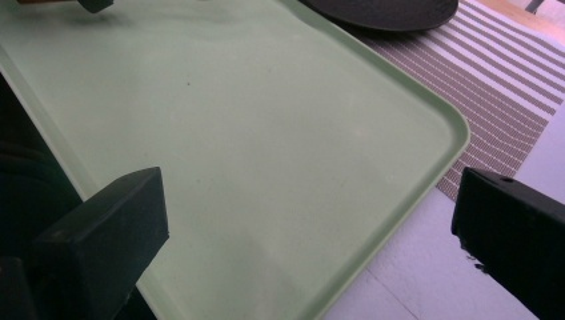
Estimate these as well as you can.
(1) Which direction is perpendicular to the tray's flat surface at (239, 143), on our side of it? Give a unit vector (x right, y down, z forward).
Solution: x=0.10, y=-0.53, z=-0.84
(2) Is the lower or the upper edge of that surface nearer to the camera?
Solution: the lower edge
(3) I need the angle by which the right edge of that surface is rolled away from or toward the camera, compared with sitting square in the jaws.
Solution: away from the camera by 5°
